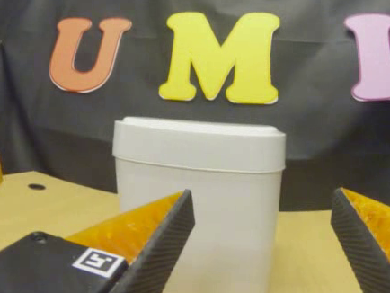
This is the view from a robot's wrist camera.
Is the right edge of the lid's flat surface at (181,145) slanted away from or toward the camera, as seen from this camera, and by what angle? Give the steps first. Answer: Normal (right, down, forward): [-0.15, 0.12, -0.98]
Result: 12° toward the camera
